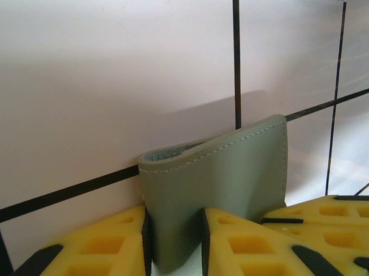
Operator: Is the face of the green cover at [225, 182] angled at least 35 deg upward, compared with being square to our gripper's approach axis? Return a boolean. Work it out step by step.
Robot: Normal (right, down, forward): x=0.57, y=0.21, z=-0.79
Fingers: x=-0.04, y=-0.47, z=0.88
Result: false
